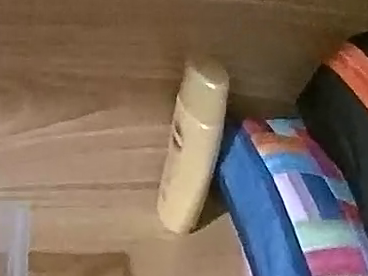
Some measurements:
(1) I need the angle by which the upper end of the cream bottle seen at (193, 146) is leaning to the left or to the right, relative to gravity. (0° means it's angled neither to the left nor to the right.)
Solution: 1 degree left
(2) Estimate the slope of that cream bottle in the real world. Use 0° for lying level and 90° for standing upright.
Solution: 89 degrees
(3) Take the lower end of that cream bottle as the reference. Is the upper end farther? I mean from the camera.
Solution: no
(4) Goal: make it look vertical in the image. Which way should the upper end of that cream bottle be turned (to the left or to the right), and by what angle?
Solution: turn it 11 degrees left
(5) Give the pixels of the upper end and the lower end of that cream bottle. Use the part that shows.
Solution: (207, 58) and (173, 232)
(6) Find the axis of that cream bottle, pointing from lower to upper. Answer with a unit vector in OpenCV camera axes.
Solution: [0.18, -0.85, -0.50]
